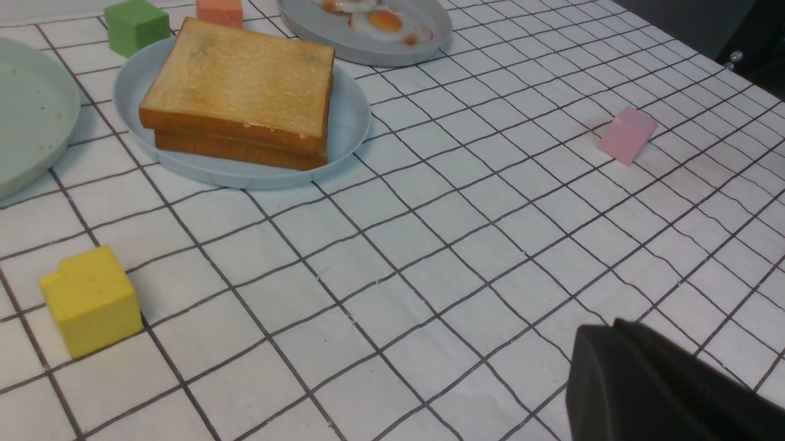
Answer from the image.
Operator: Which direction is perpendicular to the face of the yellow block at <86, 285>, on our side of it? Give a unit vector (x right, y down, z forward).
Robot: [0.21, -0.69, -0.69]
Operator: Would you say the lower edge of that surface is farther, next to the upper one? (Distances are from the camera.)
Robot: No
